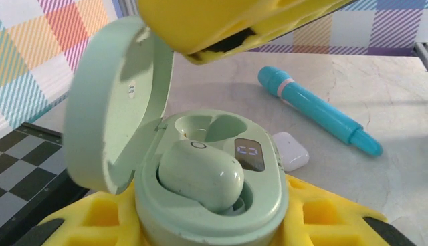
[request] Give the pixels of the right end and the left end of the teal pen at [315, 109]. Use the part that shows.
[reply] [381, 154] and [260, 70]
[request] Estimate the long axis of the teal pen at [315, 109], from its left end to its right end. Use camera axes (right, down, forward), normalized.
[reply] (0.49, 0.56, -0.67)
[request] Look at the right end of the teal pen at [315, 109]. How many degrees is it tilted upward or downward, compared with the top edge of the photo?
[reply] 34 deg down
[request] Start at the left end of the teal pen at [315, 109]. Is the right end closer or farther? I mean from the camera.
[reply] closer
